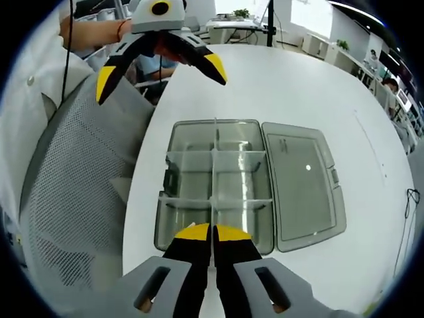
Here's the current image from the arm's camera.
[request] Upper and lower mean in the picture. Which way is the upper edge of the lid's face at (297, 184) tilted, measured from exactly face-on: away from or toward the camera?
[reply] Away
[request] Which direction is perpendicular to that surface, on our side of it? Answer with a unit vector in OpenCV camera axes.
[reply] (-0.03, -0.48, -0.88)
